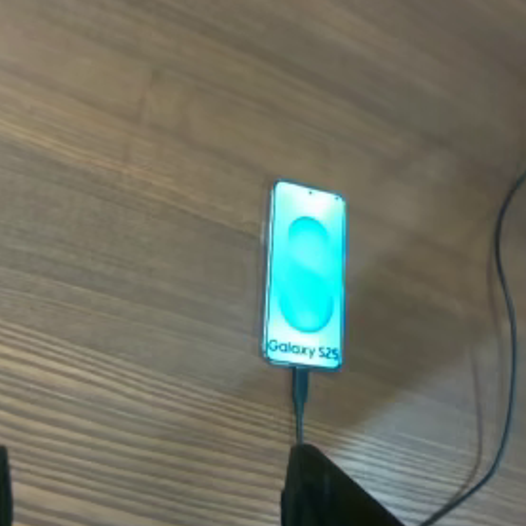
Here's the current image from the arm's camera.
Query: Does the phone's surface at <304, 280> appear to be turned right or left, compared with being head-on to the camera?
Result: right
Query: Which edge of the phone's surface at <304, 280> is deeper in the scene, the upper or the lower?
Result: upper
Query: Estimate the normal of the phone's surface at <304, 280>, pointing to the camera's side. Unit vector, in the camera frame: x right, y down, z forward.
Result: x=0.46, y=-0.21, z=-0.86
